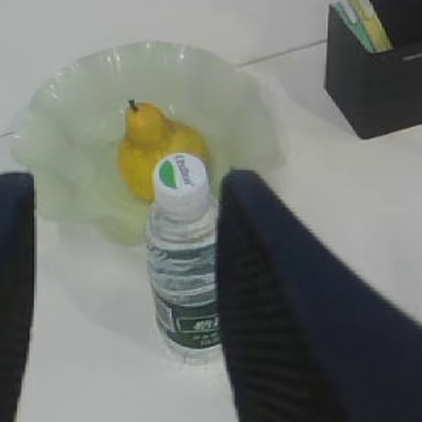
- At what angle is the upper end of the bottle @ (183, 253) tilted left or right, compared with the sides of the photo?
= 2° left.
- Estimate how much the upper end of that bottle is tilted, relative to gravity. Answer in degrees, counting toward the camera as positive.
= -7
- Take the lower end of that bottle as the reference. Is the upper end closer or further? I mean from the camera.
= Closer.
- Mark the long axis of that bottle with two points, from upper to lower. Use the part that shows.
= (180, 153) and (186, 362)
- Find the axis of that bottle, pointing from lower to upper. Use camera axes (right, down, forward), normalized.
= [0.01, -0.69, -0.72]
